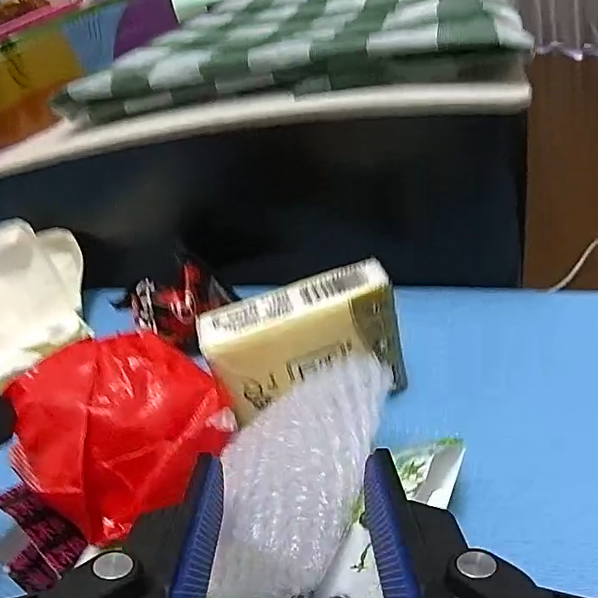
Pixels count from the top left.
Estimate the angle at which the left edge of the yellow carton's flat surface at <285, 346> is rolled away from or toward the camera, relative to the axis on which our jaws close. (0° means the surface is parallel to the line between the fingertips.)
8° toward the camera

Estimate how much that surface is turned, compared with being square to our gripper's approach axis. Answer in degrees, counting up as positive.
-3

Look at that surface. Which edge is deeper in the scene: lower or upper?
the lower edge

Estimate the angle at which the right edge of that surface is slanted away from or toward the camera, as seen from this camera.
8° away from the camera

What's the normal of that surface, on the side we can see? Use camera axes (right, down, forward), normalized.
(0.15, 0.22, -0.96)

